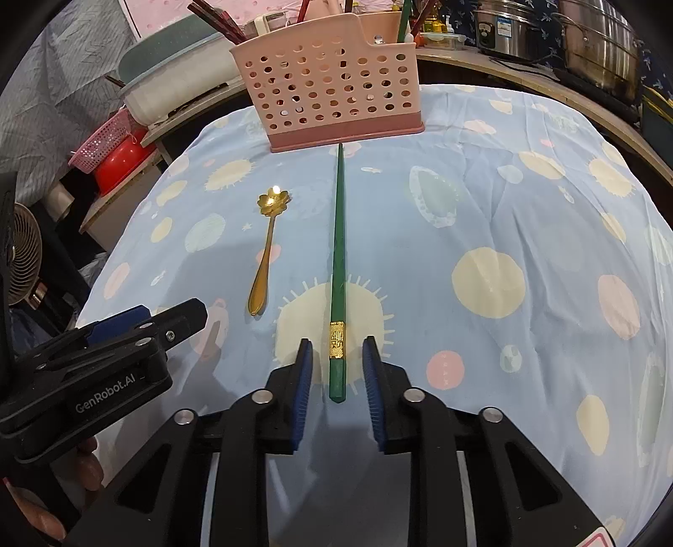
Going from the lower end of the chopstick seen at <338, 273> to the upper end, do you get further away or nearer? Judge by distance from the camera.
further away
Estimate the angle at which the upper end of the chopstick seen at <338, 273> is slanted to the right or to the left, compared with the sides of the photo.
1° right
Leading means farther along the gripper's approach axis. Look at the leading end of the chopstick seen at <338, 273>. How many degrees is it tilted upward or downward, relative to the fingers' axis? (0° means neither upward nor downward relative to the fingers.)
40° up
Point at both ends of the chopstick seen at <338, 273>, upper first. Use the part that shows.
<341, 143> and <336, 403>
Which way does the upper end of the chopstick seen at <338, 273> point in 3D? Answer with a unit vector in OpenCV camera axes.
x=0.02, y=-0.80, z=0.60
